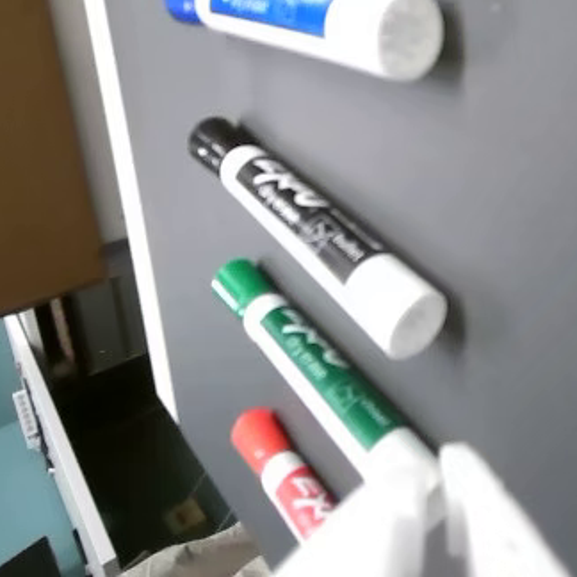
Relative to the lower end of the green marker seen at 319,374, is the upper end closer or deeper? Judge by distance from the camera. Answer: deeper
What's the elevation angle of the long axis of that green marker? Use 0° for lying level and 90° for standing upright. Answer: 2 deg
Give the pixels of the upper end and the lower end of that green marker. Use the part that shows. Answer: 225,265 and 421,494
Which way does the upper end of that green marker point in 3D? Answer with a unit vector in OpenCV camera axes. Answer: x=-0.52, y=-0.55, z=0.66
